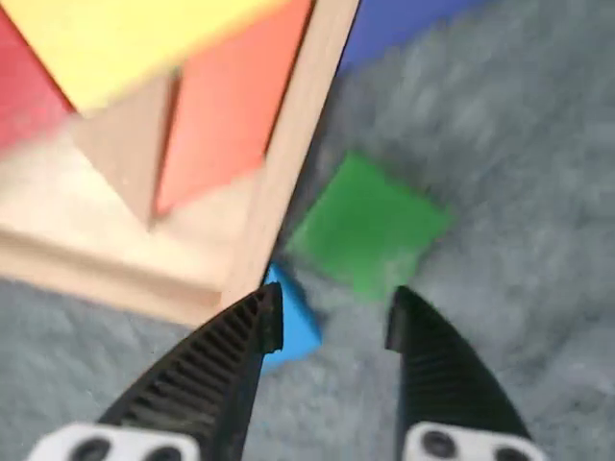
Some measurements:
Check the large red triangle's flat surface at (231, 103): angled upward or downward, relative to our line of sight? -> Downward
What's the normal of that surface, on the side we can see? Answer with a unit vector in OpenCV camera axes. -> (0.00, 0.42, -0.91)
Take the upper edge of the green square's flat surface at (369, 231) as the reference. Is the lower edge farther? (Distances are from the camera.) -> Yes
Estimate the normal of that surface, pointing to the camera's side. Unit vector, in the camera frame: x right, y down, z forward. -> (-0.05, 0.48, -0.87)
